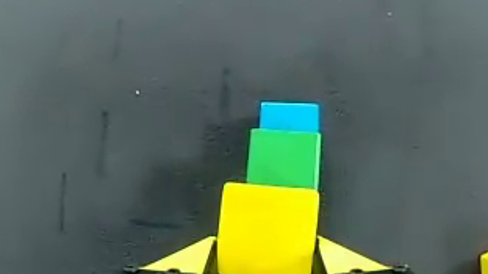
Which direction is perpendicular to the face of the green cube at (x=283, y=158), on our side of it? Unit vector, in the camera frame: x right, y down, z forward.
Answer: [-0.12, -0.14, -0.98]
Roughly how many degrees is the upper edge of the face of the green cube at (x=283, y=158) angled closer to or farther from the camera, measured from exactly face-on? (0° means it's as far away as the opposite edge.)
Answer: 4 degrees farther from the camera.
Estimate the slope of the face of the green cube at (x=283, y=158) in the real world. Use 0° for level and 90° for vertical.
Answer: 0 degrees.
